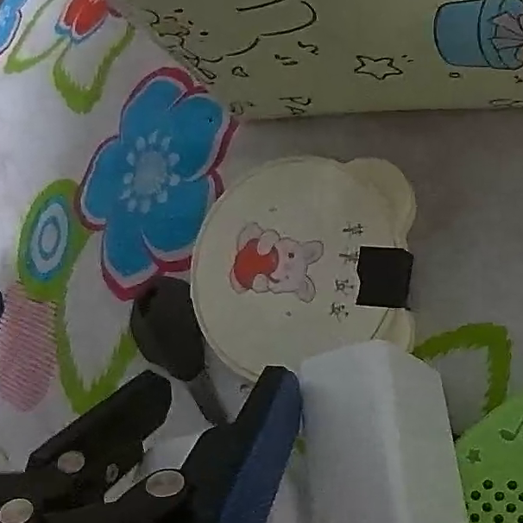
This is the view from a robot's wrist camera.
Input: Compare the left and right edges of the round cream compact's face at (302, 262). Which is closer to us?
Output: Right
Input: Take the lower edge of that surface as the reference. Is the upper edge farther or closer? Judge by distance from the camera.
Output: Farther
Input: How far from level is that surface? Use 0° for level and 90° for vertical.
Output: 1°
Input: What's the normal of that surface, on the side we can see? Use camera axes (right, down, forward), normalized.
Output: [-0.47, -0.19, -0.86]
